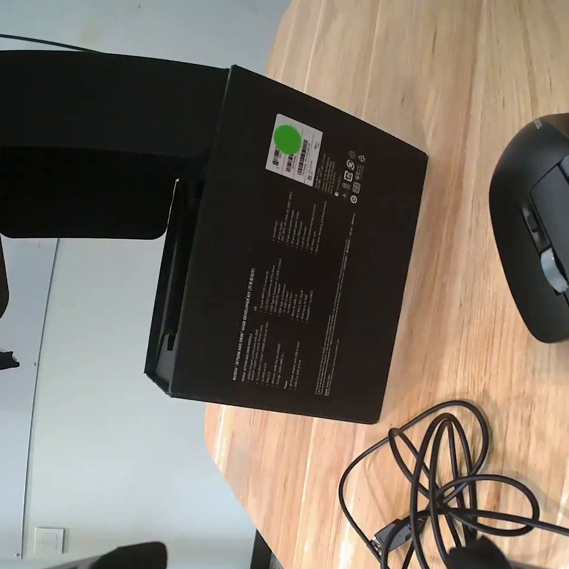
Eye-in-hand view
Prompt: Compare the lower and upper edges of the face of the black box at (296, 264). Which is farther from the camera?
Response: upper

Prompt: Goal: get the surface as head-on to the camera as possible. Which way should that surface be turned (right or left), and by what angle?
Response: turn it left by 24 deg

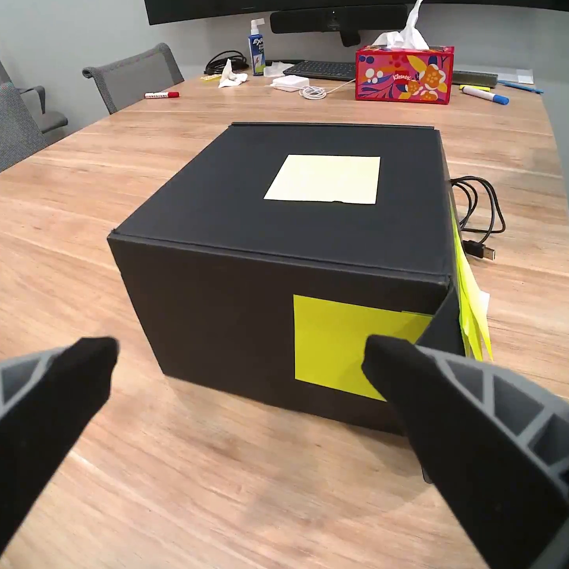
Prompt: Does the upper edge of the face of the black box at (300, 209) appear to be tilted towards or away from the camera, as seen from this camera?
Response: away

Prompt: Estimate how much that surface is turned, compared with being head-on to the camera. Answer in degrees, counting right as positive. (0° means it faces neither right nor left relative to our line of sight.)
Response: -5

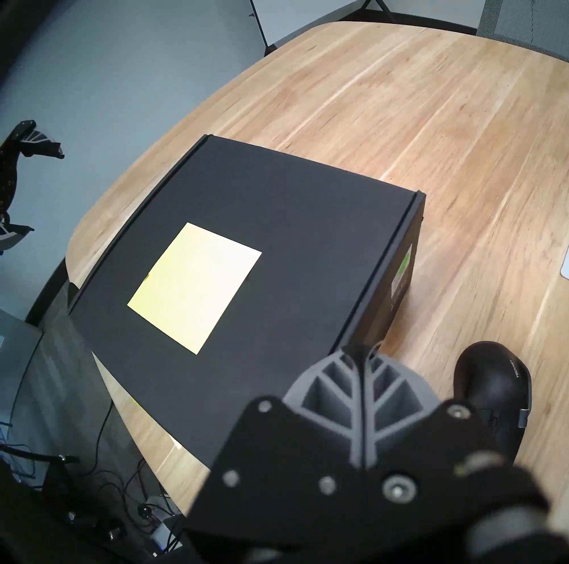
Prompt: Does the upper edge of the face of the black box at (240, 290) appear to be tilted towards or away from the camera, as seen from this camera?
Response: away

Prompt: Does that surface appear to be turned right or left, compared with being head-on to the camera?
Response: left

